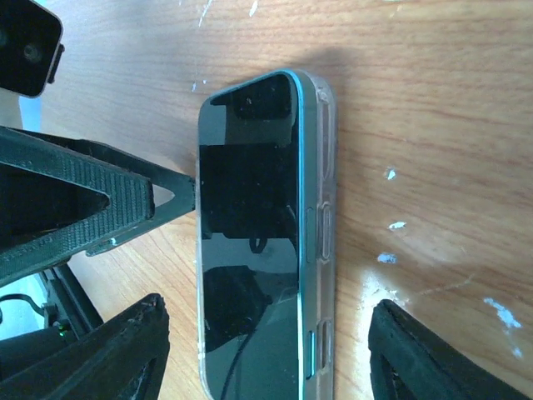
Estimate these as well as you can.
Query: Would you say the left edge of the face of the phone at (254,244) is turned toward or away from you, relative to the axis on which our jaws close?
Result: away
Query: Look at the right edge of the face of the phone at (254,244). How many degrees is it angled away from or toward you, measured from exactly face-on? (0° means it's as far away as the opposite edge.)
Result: toward by 49 deg
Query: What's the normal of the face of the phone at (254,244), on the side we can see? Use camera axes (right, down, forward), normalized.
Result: x=-0.73, y=0.03, z=-0.68
